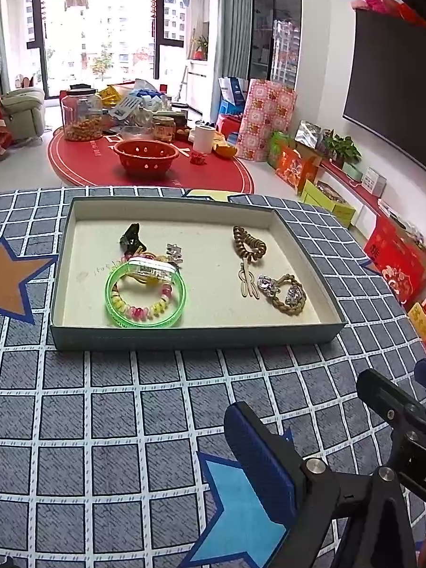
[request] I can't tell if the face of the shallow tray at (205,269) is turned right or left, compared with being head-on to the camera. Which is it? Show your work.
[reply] Normal (right, down, forward): (0.25, -0.71, -0.66)
Result: Right
